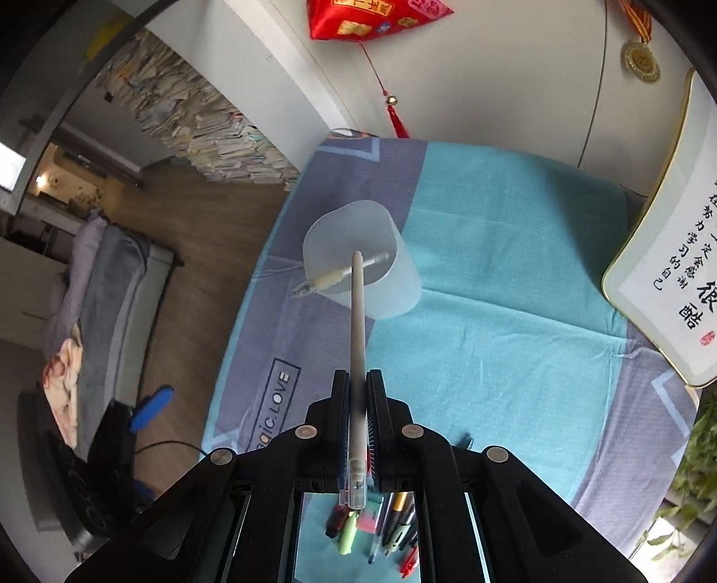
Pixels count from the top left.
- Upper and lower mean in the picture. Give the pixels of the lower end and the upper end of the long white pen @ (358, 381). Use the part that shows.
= (357, 509) and (358, 251)
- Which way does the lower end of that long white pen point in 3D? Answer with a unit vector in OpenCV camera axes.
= (0.00, 0.64, -0.77)
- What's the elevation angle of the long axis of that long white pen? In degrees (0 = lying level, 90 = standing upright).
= 31°
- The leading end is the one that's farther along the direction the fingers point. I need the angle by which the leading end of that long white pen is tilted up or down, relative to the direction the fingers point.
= 28° up
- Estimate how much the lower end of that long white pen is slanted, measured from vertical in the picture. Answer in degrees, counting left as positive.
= 0
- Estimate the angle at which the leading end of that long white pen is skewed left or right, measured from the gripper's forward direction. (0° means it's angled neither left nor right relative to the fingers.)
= 1° right
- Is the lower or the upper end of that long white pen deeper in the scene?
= The upper end
